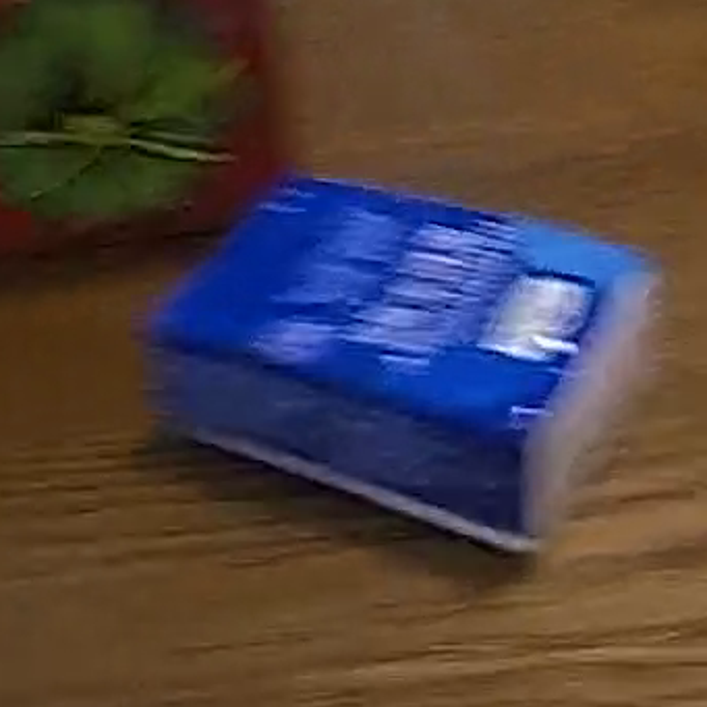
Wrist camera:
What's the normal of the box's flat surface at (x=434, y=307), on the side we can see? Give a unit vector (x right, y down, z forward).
[-0.10, -0.78, -0.62]
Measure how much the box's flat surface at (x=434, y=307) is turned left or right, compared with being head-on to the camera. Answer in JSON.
{"direction": "left", "degrees": 7}
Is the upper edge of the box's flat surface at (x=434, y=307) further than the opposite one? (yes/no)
yes
